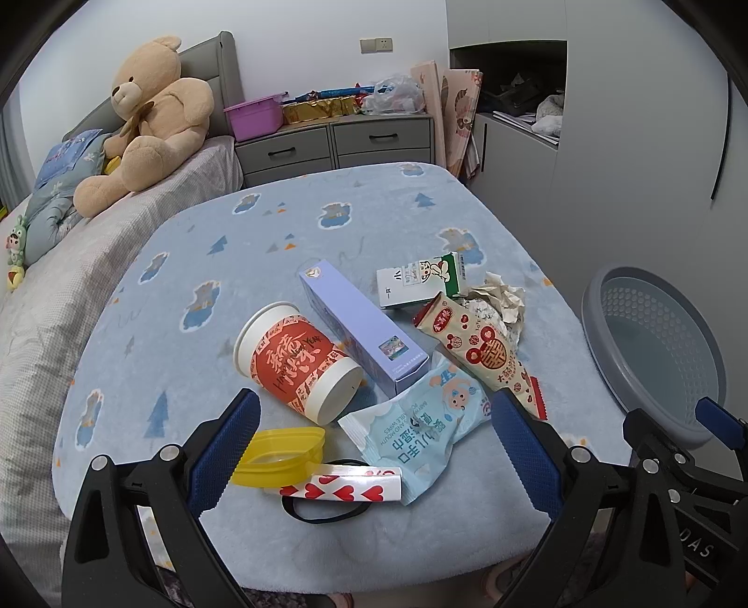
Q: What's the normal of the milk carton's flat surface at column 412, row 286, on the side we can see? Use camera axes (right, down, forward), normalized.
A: (-0.54, -0.10, -0.84)
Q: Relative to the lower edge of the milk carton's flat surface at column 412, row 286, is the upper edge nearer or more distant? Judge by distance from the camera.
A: more distant
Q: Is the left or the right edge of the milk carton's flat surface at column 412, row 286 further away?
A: left
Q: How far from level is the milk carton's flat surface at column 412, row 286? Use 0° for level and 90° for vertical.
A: 45°
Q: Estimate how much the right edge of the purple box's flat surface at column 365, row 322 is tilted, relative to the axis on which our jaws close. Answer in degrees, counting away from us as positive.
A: -7
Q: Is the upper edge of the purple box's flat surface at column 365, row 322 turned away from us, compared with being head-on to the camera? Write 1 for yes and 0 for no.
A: 1
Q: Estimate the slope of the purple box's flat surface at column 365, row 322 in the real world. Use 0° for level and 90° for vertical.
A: 2°
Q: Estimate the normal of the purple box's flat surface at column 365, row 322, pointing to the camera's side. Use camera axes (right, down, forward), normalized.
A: (-0.11, -0.68, -0.72)
